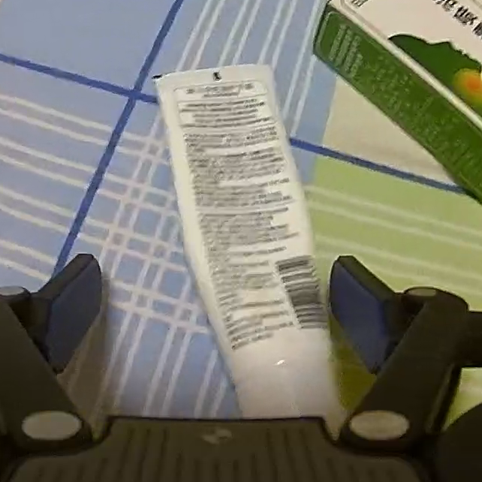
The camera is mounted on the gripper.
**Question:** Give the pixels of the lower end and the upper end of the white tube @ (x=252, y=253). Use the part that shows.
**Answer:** (x=295, y=441) and (x=208, y=63)

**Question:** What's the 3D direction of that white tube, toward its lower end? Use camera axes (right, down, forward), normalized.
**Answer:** [0.21, 0.93, -0.29]

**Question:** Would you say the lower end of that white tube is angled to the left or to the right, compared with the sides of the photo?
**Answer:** right

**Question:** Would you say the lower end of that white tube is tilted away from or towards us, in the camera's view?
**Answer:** towards

